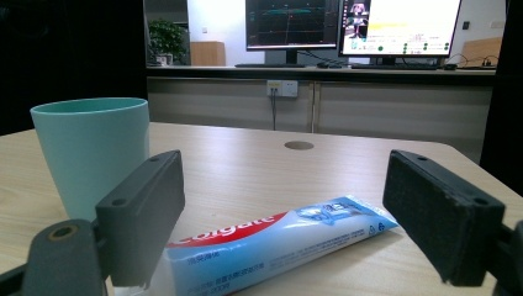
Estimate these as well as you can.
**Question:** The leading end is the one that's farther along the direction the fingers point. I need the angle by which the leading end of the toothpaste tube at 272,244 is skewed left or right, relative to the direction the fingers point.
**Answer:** 58 degrees right

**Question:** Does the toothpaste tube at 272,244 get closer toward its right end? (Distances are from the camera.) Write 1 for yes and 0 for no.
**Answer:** 0

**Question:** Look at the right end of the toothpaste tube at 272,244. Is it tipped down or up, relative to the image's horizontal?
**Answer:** Up

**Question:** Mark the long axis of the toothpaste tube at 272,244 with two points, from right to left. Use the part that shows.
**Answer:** 388,206 and 148,283

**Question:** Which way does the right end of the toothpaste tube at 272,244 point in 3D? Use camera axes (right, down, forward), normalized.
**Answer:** x=0.84, y=-0.07, z=0.53

